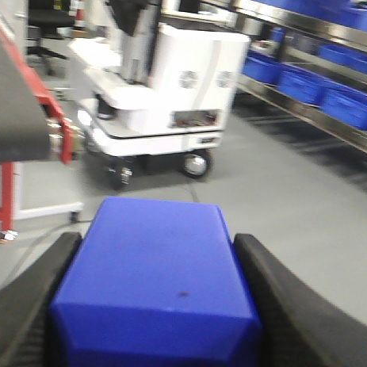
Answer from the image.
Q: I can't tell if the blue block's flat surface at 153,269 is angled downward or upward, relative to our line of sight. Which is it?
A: up
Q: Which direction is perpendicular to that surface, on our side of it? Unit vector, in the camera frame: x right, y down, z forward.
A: x=0.10, y=-0.92, z=-0.38
